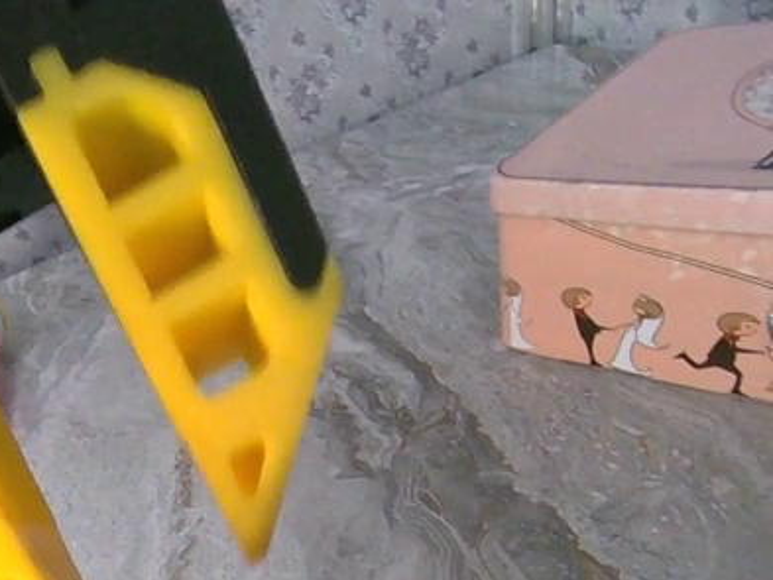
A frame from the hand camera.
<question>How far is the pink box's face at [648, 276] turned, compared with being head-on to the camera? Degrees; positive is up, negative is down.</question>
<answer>-30</answer>
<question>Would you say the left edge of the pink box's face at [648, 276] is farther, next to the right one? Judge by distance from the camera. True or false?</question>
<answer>True.</answer>
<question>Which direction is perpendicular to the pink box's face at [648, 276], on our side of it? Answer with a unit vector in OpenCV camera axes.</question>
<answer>(-0.56, 0.48, -0.67)</answer>
